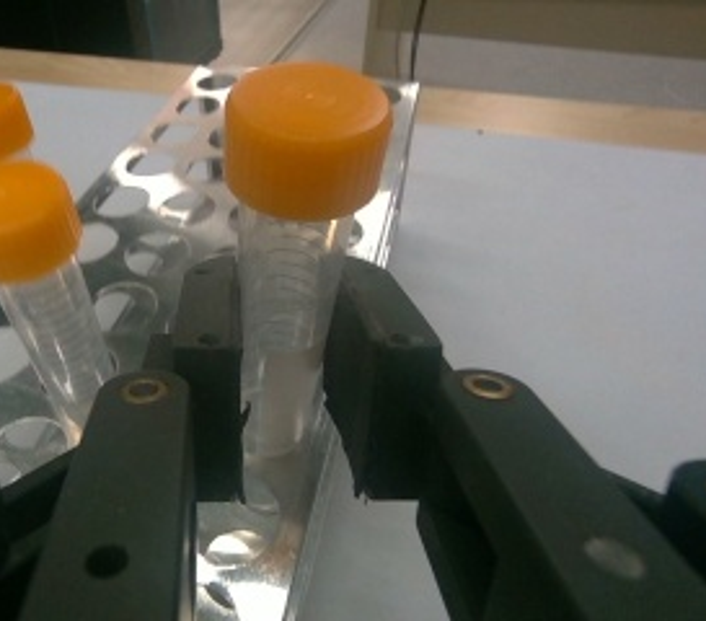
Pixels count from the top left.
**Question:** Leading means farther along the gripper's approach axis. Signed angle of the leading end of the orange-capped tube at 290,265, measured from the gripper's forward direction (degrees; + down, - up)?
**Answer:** 58

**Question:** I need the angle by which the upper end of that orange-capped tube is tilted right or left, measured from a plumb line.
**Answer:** 3 degrees right

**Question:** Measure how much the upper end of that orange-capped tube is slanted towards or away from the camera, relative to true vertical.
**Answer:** 4 degrees towards

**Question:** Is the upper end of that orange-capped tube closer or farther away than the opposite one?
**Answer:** closer

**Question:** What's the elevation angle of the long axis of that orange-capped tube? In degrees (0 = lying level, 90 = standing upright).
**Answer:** 85 degrees

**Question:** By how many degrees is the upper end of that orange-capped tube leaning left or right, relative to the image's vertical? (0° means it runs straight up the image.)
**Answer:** 5 degrees right

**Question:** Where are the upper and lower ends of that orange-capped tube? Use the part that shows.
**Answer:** 308,62 and 274,458

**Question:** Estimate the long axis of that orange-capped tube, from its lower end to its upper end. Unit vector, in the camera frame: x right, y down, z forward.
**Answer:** x=0.14, y=-0.65, z=-0.75

